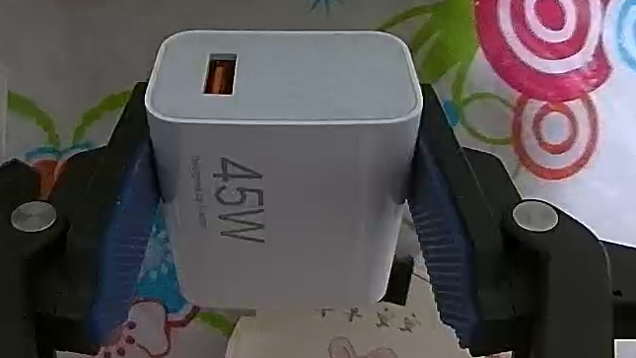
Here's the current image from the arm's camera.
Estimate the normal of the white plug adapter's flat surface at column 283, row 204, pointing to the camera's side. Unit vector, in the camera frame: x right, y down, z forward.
x=0.03, y=0.74, z=-0.67

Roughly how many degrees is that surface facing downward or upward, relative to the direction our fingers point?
11 degrees downward

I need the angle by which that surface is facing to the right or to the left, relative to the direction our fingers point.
1 degree to the left

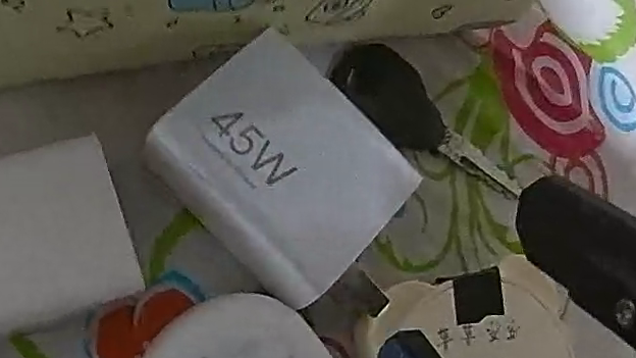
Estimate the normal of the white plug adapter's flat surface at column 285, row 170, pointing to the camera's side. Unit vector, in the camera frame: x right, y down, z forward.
x=0.33, y=-0.28, z=-0.90

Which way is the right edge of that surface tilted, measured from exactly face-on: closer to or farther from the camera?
farther from the camera

